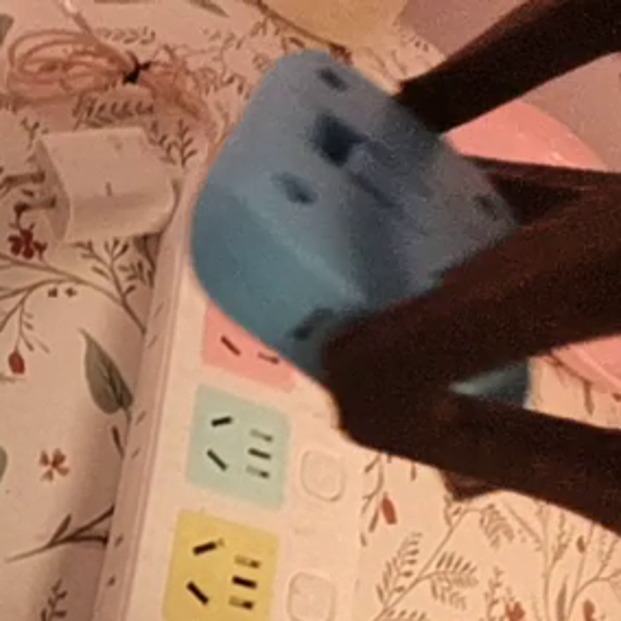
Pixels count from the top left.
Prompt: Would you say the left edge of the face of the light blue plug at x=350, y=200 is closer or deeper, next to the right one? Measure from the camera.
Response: closer

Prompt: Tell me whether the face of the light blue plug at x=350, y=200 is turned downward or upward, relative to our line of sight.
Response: upward

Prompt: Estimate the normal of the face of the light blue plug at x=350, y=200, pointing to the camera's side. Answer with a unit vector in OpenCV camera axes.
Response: x=0.50, y=-0.57, z=-0.65

